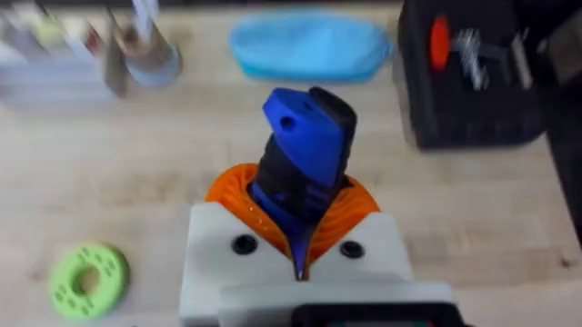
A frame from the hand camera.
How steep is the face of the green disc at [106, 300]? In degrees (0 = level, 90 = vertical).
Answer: 2°
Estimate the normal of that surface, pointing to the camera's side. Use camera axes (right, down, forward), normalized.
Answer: [-0.01, -0.30, -0.95]
